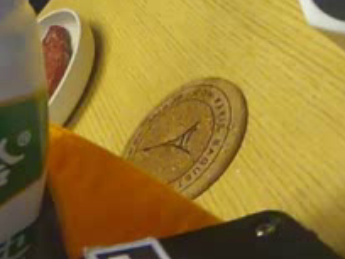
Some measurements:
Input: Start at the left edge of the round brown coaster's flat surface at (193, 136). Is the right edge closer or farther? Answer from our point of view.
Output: closer
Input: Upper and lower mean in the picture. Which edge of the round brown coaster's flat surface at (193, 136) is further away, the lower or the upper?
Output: upper
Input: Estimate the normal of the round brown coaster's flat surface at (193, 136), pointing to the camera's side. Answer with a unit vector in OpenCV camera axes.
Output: (-0.68, -0.44, -0.59)
